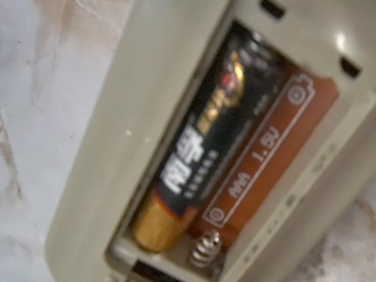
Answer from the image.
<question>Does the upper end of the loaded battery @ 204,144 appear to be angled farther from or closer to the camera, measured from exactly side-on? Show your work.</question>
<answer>Ends: upper 262,38; lower 146,250
Axis, lower to upper (right, down, forward): (0.43, -0.77, -0.46)
Result: closer</answer>
